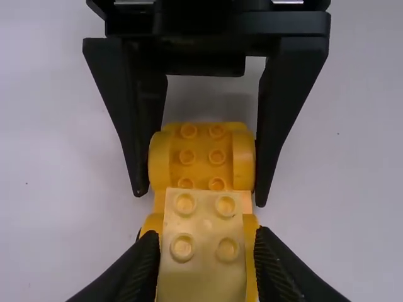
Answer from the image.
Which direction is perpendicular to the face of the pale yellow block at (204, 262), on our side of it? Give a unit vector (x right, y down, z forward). [0.00, -0.56, -0.83]
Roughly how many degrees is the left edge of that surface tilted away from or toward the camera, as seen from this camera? toward the camera by 1°
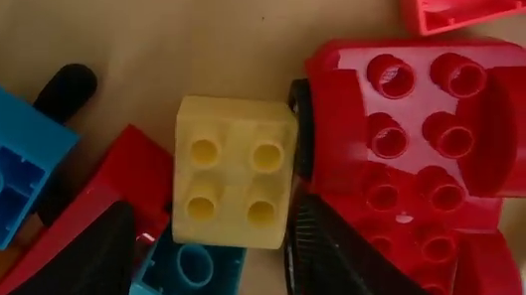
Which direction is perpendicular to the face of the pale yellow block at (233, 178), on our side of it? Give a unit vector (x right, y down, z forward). [0.05, 0.40, -0.92]
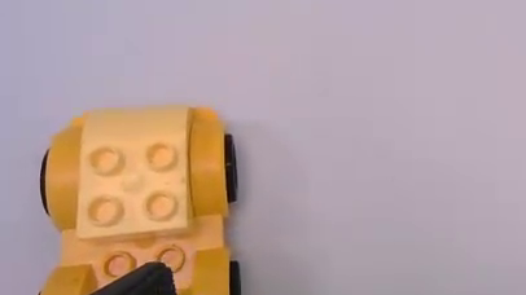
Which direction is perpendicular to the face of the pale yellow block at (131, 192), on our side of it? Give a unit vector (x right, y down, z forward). [0.02, -0.29, -0.96]
